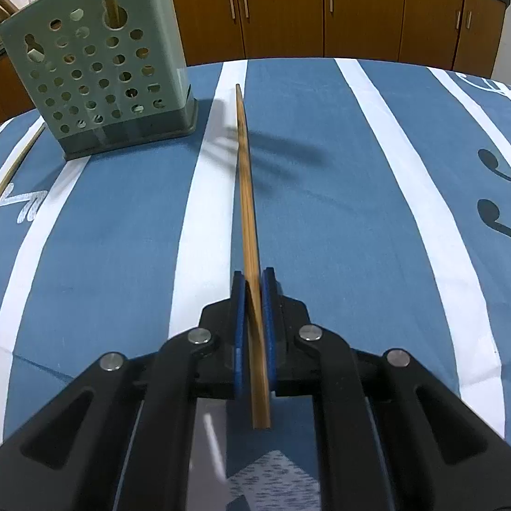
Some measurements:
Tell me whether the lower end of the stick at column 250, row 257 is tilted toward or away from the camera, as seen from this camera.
Toward the camera

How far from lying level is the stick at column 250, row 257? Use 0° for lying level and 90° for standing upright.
1°

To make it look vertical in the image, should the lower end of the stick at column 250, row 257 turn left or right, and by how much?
Turn it left by 4°

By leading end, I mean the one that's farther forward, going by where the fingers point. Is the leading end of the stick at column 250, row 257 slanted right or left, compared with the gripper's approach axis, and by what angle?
Left by 4°

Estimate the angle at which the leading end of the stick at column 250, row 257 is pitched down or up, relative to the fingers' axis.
Up by 34°

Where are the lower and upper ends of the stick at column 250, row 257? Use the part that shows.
column 262, row 428 and column 239, row 84

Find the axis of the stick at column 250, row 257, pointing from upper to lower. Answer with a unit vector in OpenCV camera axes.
x=0.07, y=0.85, z=-0.53

